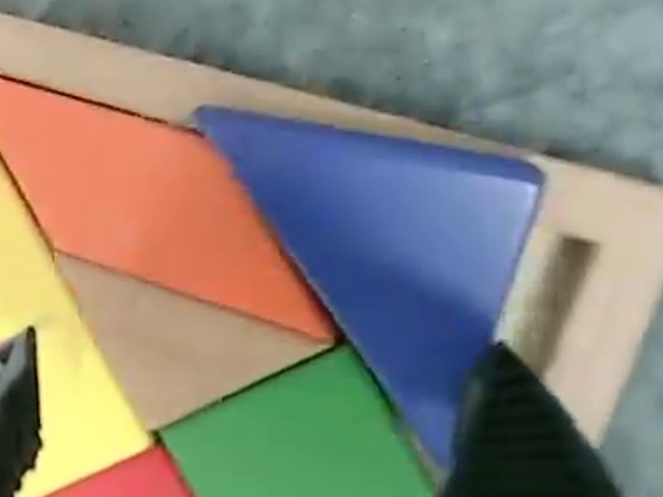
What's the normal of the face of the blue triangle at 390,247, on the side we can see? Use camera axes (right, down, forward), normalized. (0.00, 0.21, -0.98)
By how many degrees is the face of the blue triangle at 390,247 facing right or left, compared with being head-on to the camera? 4 degrees right
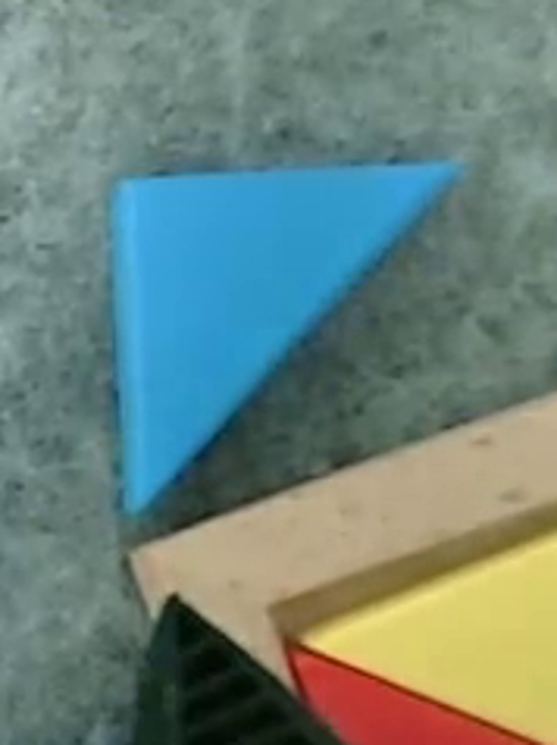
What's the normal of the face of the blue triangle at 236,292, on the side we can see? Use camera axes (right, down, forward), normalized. (0.18, -0.08, -0.98)
